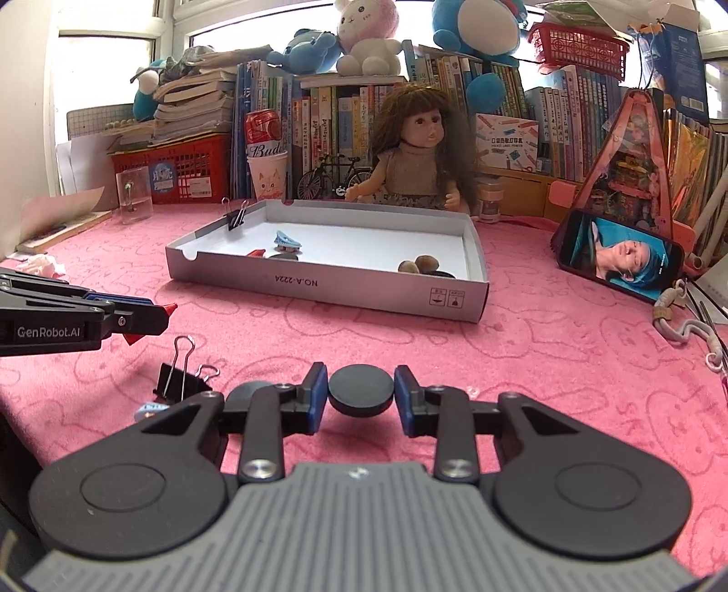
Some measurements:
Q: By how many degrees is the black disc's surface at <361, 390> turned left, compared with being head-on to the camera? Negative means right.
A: 0
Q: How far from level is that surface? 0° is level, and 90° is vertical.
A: 2°
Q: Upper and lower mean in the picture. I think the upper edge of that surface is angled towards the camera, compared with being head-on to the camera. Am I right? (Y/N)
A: N
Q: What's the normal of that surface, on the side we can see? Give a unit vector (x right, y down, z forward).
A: [0.01, -0.87, -0.49]
